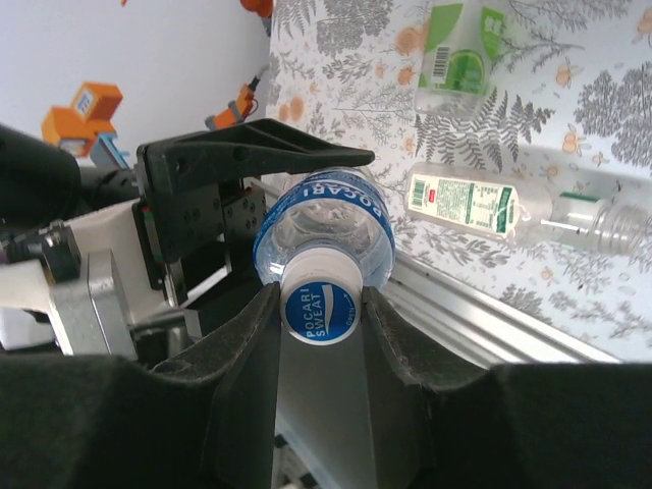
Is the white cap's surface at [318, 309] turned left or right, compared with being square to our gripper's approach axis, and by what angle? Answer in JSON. {"direction": "left", "degrees": 1}
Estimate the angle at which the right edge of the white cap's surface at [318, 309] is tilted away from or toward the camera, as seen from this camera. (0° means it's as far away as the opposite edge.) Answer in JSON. {"direction": "toward", "degrees": 3}
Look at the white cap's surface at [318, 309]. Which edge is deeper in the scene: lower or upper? The lower edge.
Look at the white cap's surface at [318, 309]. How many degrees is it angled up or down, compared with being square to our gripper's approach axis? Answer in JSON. {"direction": "up", "degrees": 28}
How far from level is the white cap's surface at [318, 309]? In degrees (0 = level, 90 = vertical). 52°.
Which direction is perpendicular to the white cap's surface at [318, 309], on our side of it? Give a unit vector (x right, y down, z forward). (-0.02, 0.37, -0.93)
